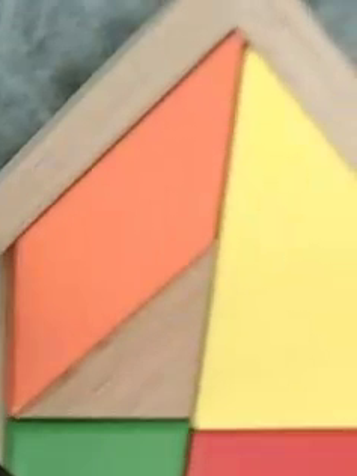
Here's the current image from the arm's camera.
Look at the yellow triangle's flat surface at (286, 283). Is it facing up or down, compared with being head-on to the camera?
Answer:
down
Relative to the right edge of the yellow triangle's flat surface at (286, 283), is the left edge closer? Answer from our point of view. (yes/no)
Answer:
yes
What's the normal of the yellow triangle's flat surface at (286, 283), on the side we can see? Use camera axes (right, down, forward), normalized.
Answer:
[0.37, 0.20, -0.91]
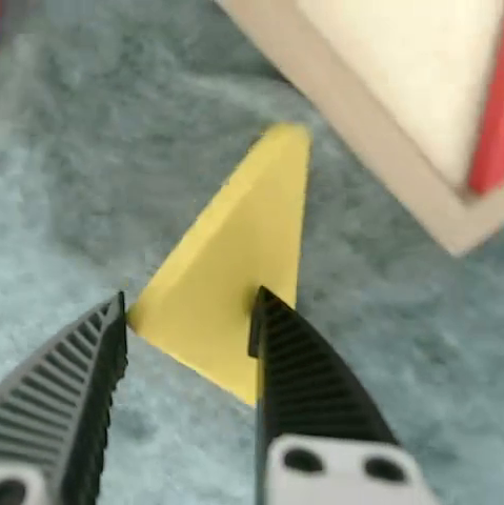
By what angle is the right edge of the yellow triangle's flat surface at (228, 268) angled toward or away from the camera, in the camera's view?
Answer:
away by 38 degrees
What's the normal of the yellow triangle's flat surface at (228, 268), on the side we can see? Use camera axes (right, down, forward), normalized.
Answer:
[0.62, 0.31, -0.72]
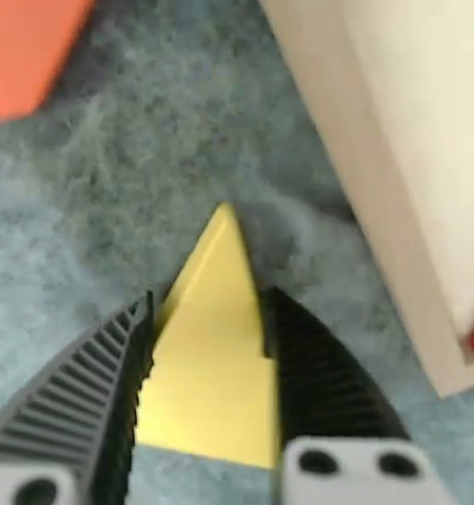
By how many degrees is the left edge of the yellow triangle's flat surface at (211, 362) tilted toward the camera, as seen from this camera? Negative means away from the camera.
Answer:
6
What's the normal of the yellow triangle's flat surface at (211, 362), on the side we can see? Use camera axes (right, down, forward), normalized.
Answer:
[0.12, 0.53, -0.84]
